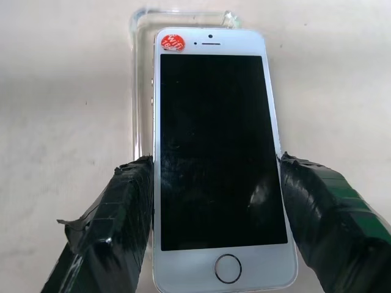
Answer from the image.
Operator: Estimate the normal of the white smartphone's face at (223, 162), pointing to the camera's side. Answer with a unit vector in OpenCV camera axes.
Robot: [0.09, -0.30, -0.95]
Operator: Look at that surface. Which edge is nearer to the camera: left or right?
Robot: Left.
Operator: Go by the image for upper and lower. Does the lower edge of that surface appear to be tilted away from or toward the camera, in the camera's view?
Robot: Toward.
